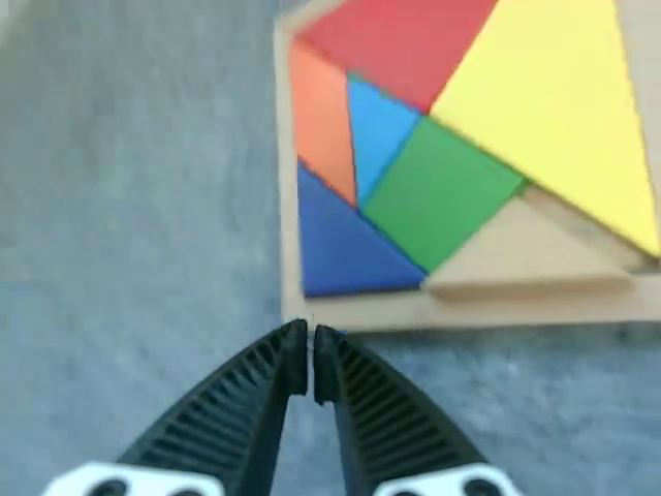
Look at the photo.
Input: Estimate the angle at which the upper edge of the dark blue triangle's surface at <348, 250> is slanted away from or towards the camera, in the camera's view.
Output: 6° away
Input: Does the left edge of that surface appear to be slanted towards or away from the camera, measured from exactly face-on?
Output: away
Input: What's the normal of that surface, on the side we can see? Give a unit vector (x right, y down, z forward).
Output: (-0.63, -0.09, -0.77)
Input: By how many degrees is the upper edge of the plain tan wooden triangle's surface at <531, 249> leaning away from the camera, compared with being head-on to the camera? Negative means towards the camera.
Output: 4
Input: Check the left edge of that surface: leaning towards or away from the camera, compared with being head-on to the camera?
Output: away
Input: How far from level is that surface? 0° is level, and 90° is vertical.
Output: 3°
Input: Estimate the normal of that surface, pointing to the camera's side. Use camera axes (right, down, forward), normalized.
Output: (-0.60, -0.07, -0.80)
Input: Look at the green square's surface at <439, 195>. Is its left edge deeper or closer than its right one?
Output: deeper
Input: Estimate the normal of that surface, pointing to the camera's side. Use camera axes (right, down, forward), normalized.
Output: (-0.61, -0.10, -0.78)
